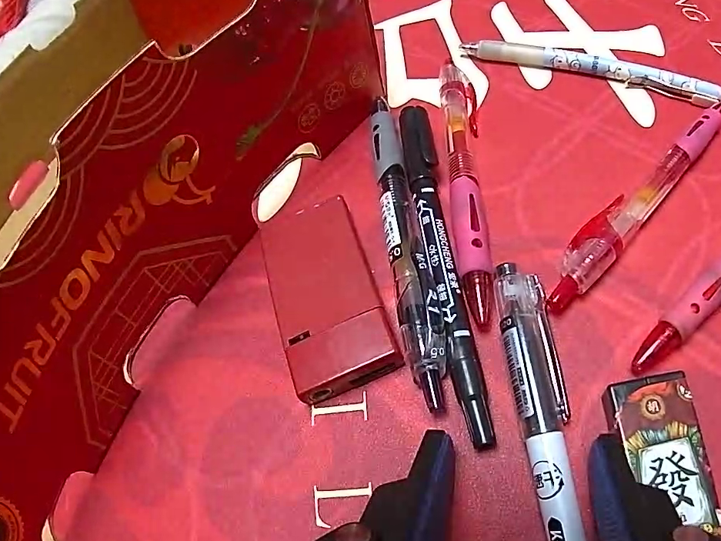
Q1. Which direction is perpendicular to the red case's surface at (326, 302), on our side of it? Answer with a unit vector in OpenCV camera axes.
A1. [-0.28, -0.54, -0.79]

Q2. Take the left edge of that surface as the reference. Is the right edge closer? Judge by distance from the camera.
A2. yep

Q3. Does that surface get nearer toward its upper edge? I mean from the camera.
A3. nope

